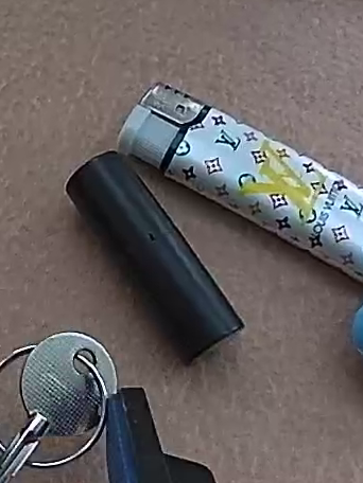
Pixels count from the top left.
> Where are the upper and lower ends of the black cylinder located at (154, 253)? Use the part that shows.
(88, 161) and (218, 345)
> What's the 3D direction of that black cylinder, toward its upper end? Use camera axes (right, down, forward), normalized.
x=-0.57, y=-0.79, z=0.23
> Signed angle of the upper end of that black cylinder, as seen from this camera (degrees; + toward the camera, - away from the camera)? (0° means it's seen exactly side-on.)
-14
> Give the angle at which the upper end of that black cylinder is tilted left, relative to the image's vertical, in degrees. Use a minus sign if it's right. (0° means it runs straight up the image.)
35
